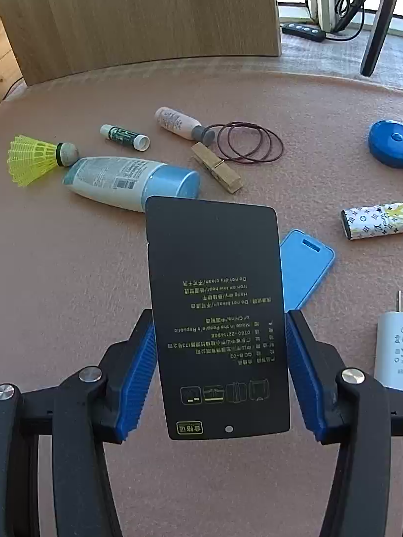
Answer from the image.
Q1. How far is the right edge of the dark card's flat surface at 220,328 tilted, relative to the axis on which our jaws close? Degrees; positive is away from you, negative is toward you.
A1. 2

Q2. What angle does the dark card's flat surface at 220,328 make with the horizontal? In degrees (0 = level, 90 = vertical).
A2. 30 degrees

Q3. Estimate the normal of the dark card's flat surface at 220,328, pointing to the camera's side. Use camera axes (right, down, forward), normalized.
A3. (-0.03, 0.04, -1.00)

